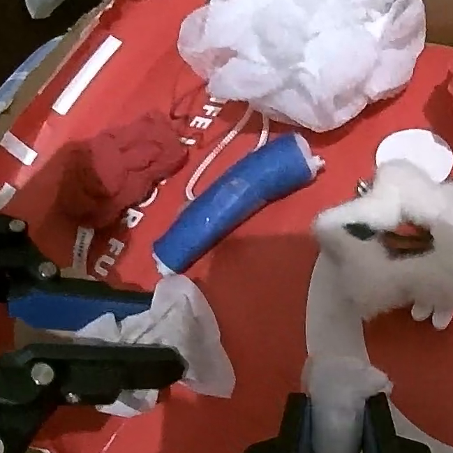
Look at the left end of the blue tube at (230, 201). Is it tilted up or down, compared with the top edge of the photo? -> Down.
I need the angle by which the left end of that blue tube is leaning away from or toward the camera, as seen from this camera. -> 7 degrees away.
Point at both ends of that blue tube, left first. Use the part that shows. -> (157, 264) and (307, 143)
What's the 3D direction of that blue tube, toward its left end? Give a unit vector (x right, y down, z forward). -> x=-0.77, y=0.62, z=0.16
